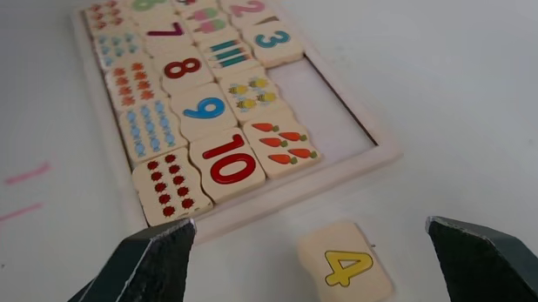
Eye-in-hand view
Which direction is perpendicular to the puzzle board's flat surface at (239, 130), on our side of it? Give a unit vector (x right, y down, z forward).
[-0.01, -0.62, -0.79]
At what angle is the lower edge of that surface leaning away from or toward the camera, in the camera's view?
toward by 42 degrees
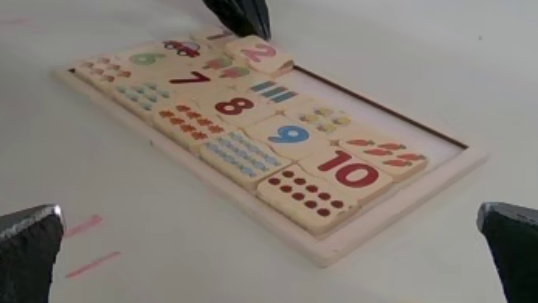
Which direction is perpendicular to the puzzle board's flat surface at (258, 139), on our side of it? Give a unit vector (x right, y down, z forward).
[0.11, -0.84, -0.54]
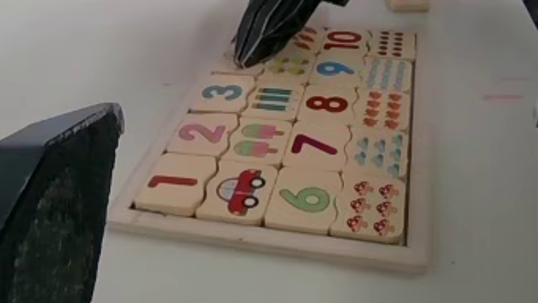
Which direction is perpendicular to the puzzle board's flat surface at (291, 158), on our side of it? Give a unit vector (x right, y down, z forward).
[-0.03, -0.79, -0.61]
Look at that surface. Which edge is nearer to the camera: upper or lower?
lower
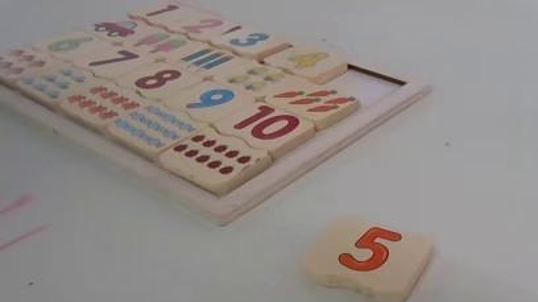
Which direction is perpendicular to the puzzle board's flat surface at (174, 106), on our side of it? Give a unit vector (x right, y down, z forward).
[-0.17, -0.85, -0.50]
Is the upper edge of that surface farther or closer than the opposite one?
farther
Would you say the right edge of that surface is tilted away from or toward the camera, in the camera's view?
toward
